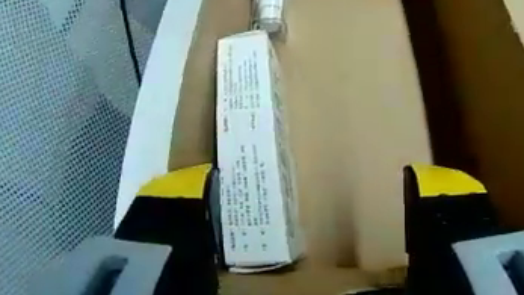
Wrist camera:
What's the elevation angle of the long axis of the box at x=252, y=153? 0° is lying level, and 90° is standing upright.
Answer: 1°
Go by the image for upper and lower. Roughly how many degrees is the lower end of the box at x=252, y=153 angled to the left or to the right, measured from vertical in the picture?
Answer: 4° right
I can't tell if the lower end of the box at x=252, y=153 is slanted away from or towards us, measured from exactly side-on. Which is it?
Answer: Towards
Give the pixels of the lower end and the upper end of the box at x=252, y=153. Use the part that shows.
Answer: x=265, y=271 and x=246, y=32
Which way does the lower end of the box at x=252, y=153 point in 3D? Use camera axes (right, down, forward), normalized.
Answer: x=0.07, y=0.96, z=-0.28
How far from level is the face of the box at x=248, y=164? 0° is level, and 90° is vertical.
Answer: 3°
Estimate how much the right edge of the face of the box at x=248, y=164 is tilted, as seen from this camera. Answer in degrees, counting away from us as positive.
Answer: -12
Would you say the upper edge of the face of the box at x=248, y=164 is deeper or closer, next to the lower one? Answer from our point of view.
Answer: Deeper
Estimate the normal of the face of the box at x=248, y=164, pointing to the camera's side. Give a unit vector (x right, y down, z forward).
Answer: x=-0.17, y=-0.28, z=-0.95
